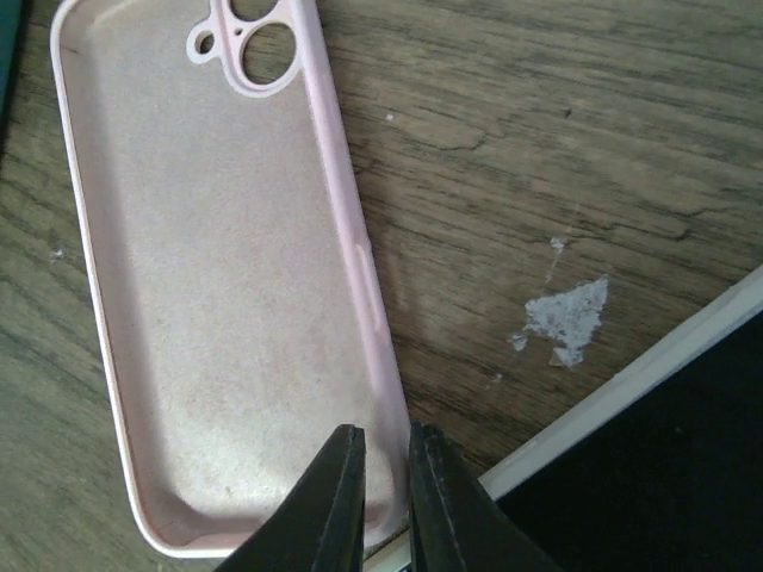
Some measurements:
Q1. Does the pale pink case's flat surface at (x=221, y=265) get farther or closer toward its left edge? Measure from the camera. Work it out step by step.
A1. Normal (right, down, forward): x=-0.30, y=-0.02, z=-0.95
Result: farther

